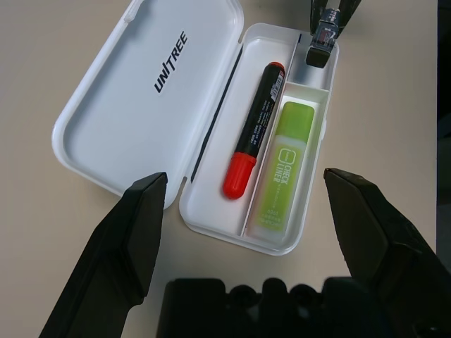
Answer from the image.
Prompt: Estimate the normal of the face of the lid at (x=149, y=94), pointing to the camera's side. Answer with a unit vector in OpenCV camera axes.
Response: [0.83, 0.06, -0.55]

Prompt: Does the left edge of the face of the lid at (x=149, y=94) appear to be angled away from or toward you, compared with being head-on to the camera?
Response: toward

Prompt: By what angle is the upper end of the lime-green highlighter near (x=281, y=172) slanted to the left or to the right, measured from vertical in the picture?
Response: 15 degrees right

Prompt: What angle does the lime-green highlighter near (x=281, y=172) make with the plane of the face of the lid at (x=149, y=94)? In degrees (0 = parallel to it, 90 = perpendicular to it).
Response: 1 degree

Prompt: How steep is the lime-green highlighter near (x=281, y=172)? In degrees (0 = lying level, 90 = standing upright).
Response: 3 degrees

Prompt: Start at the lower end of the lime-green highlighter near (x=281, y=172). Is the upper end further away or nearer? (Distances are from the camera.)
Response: further away

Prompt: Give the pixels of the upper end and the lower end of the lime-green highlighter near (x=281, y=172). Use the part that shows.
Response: (x=299, y=103) and (x=262, y=240)

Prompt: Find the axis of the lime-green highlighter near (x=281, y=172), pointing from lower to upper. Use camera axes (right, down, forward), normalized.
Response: [0.31, -0.89, 0.34]

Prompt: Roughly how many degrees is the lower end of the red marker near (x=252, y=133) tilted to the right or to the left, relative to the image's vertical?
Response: 20 degrees left

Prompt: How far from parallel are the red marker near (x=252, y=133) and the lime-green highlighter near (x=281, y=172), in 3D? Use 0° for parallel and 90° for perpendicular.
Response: 2 degrees

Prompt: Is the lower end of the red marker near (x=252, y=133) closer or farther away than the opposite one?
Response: closer

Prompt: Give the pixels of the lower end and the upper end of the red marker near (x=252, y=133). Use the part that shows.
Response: (x=229, y=198) and (x=277, y=62)

